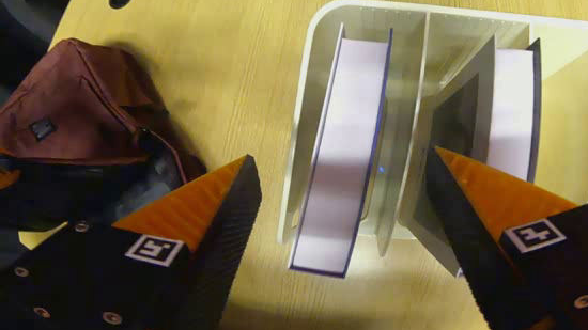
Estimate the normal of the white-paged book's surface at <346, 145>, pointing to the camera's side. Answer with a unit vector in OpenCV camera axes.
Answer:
[-0.14, 0.01, -0.99]
